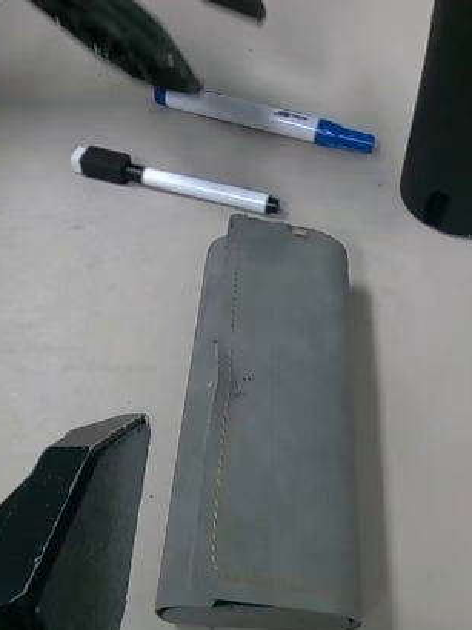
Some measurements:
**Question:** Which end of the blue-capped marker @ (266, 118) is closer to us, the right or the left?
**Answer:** right

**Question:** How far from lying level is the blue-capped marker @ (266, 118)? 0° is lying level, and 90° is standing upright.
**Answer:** 1°

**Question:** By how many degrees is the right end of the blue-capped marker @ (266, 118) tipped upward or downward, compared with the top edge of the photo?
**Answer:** down by 13°

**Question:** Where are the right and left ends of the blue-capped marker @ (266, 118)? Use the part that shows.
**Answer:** (374, 144) and (155, 92)

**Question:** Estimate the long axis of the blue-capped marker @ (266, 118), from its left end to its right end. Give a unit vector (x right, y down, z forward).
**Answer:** (0.91, 0.30, -0.28)

